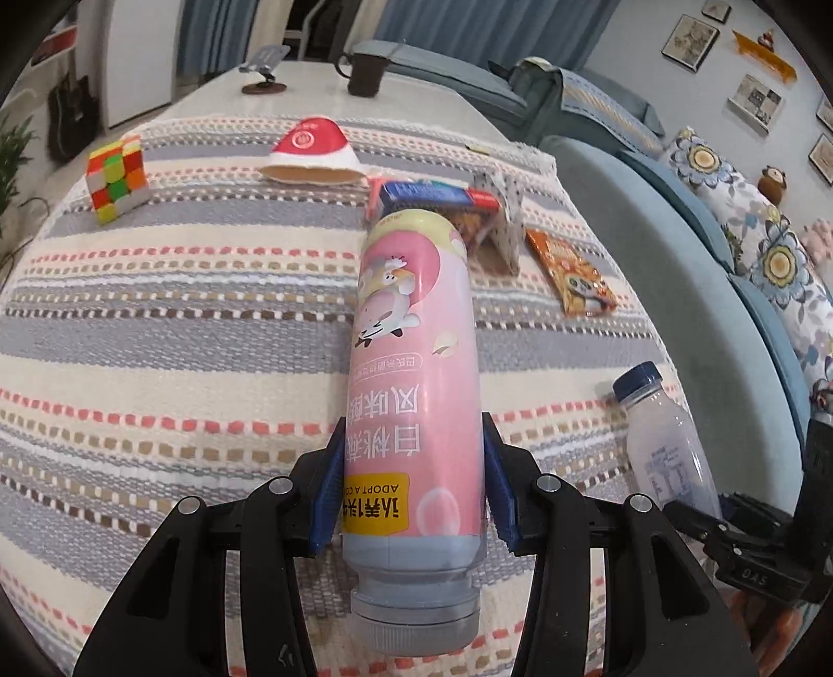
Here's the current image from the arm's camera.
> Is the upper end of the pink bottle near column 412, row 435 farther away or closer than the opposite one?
farther away
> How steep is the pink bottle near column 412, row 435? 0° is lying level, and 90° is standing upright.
5 degrees
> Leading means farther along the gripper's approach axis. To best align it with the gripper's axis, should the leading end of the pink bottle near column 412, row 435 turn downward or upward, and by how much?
turn it down by 45 degrees
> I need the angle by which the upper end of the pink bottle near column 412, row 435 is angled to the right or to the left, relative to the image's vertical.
0 degrees
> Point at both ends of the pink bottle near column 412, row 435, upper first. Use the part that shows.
column 414, row 209 and column 411, row 655
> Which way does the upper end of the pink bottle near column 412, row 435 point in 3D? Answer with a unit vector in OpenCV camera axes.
(0.00, -0.86, 0.51)
